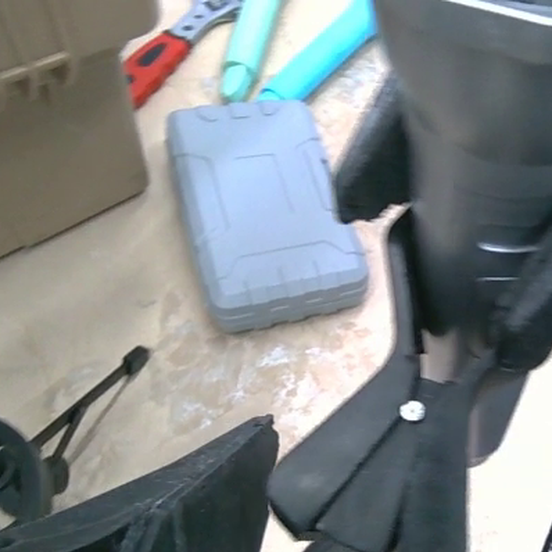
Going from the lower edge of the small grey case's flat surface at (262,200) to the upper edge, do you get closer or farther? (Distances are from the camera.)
Farther
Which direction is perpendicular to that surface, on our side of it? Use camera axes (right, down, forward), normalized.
(-0.05, -0.54, -0.84)
